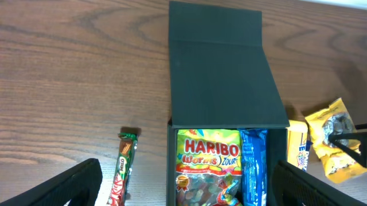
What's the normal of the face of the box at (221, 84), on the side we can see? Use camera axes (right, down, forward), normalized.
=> x=0.16, y=-0.46, z=-0.87
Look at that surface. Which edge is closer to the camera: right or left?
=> the left edge
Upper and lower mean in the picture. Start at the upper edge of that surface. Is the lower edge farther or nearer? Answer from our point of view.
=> nearer
